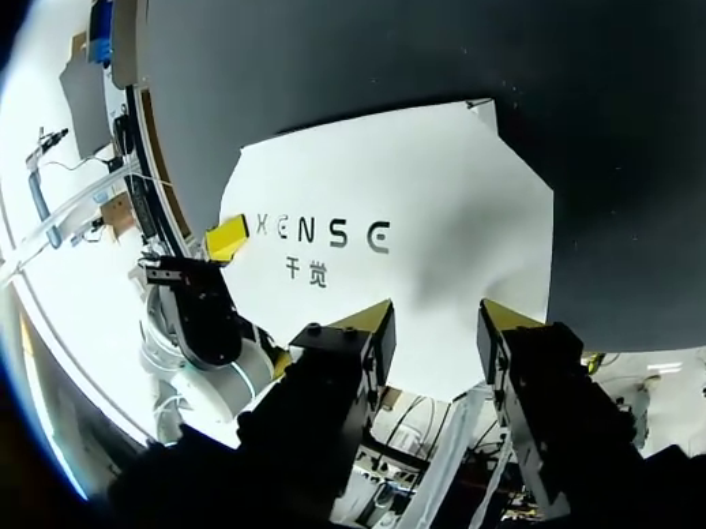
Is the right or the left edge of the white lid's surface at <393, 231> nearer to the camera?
The right edge
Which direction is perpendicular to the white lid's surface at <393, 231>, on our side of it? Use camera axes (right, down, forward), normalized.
x=-0.59, y=0.17, z=-0.79
